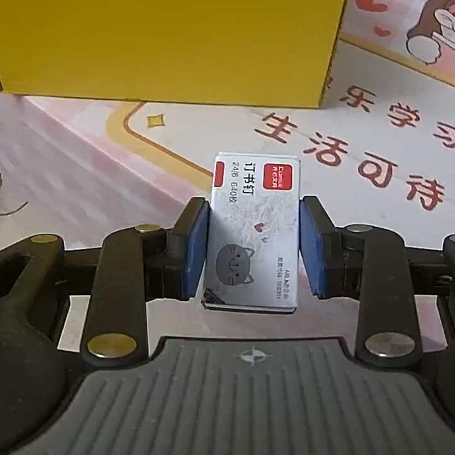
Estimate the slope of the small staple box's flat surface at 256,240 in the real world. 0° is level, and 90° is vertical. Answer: 14 degrees
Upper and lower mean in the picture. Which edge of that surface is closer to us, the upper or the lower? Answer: lower
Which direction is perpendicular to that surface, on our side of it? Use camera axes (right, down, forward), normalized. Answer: x=-0.02, y=-0.32, z=-0.95
